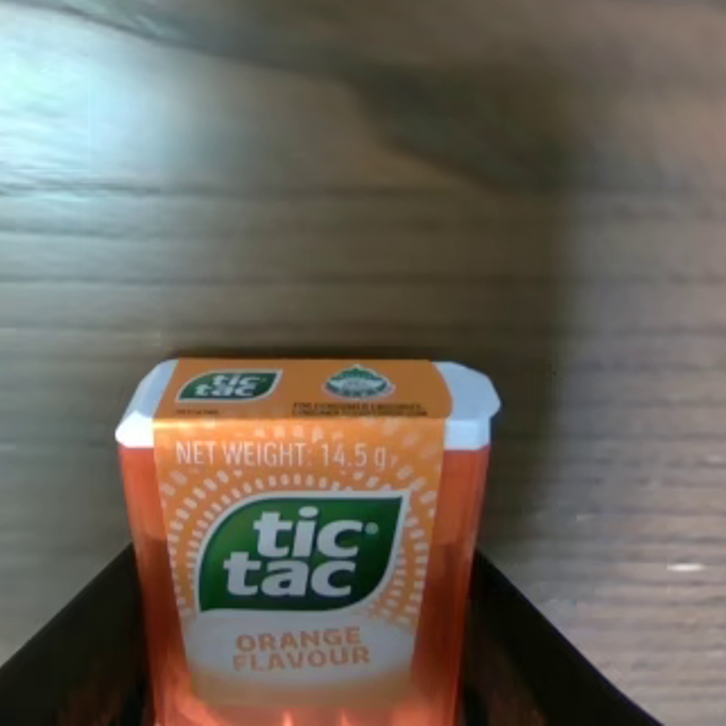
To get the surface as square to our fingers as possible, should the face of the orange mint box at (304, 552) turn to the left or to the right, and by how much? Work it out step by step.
Normal (right, down, forward): (0.10, 0.30, -0.95)
Fingers: (-0.02, -0.50, 0.87)
Result: Turn it to the left by 4 degrees.
